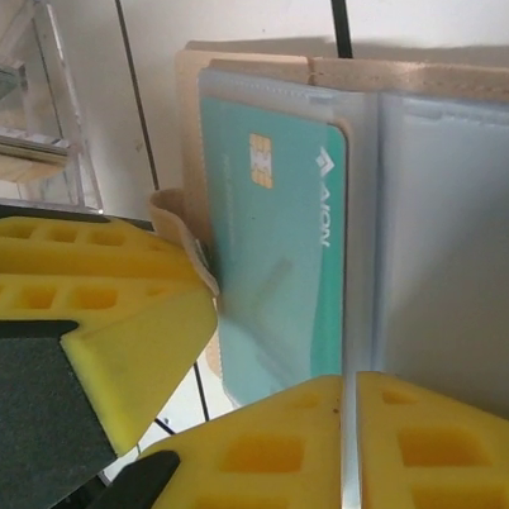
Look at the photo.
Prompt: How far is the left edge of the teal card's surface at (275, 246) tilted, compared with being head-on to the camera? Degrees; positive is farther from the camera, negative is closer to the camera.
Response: 60

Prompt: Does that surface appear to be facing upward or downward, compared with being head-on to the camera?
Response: Down

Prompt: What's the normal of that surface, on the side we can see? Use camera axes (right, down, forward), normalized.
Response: x=-0.86, y=0.24, z=-0.45

